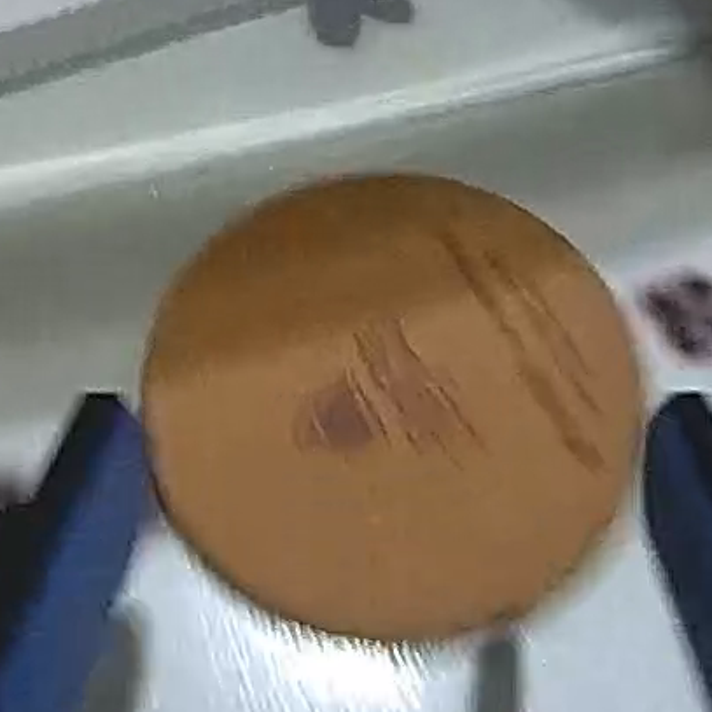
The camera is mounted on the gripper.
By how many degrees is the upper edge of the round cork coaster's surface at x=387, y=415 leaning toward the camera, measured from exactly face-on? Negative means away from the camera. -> -19
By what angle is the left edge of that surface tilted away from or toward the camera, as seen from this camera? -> 6° toward.
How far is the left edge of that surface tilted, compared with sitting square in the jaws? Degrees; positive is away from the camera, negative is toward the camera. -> -5
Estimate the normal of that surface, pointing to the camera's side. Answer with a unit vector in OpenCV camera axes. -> x=0.08, y=-0.38, z=-0.92
